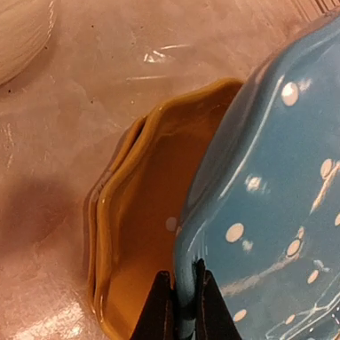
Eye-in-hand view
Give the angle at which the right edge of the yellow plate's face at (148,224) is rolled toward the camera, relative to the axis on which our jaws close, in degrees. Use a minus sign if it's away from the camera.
-38

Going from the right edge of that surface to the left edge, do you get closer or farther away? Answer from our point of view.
Closer.

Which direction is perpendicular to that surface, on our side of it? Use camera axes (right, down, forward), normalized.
(0.59, -0.03, -0.81)

